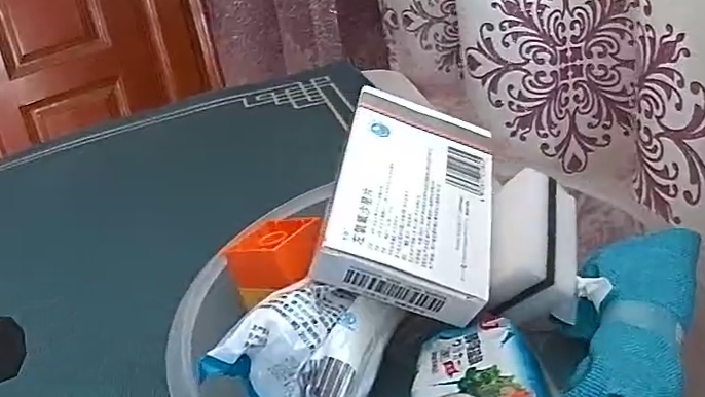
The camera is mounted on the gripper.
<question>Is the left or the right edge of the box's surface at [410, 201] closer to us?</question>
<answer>The left edge</answer>
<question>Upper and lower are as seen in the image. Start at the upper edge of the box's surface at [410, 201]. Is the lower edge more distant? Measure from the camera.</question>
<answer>No</answer>
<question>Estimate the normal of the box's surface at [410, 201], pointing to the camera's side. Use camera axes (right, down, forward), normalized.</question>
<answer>[0.28, -0.66, -0.70]</answer>
